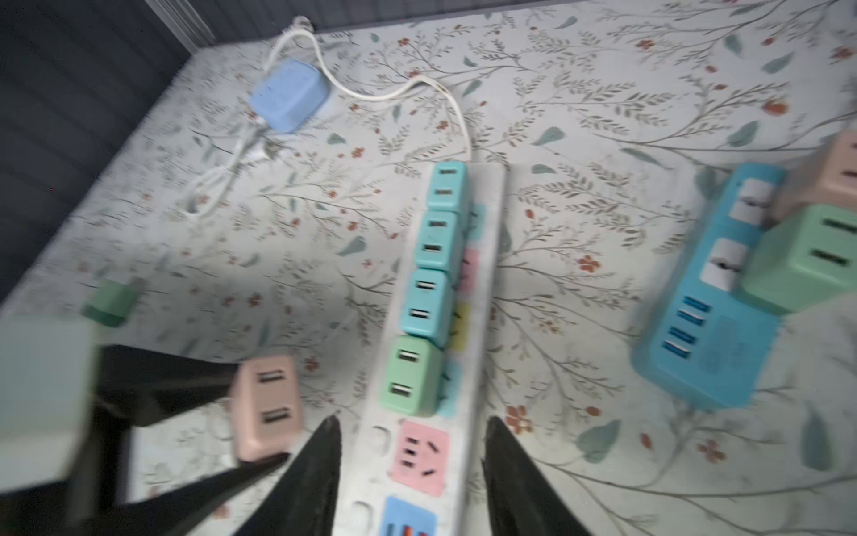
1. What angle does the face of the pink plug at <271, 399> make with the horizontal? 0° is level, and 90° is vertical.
52°
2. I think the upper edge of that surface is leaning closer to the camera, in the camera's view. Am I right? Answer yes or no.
no
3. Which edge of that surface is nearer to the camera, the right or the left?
the left edge
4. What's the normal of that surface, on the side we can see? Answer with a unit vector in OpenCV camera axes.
x=0.56, y=-0.59, z=-0.58
